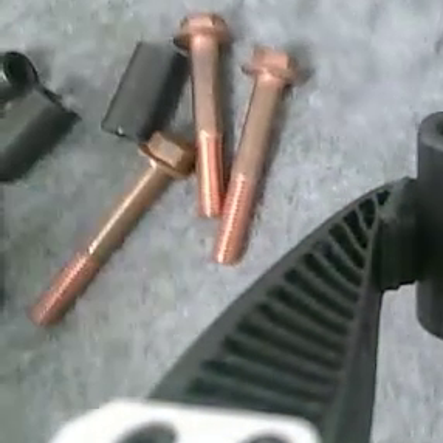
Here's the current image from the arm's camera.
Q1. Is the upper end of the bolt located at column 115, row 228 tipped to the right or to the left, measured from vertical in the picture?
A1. to the right

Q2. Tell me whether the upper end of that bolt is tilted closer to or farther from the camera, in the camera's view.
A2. closer to the camera

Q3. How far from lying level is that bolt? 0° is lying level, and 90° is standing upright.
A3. 4 degrees

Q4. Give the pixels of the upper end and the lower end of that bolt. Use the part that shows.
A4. column 184, row 140 and column 39, row 326

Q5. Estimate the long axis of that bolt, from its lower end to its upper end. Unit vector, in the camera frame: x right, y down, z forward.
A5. [0.56, -0.80, -0.22]

